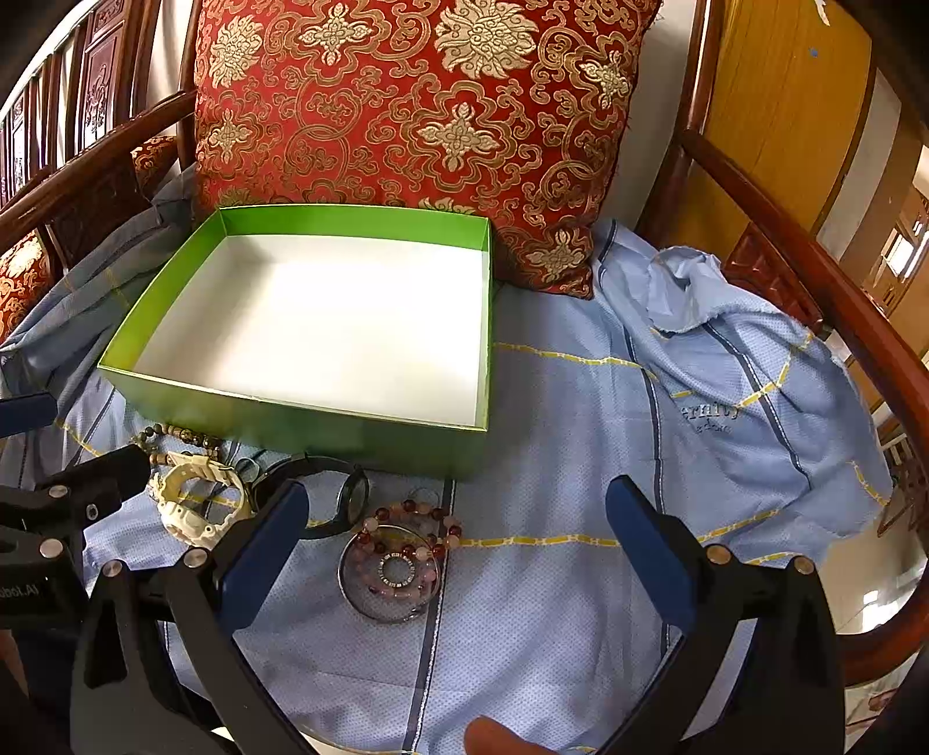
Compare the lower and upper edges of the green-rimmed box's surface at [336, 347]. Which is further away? the upper edge
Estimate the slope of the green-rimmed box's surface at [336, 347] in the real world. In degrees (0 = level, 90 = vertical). 1°
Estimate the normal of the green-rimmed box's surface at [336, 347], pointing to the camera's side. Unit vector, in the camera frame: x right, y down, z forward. [0.13, -0.57, -0.81]
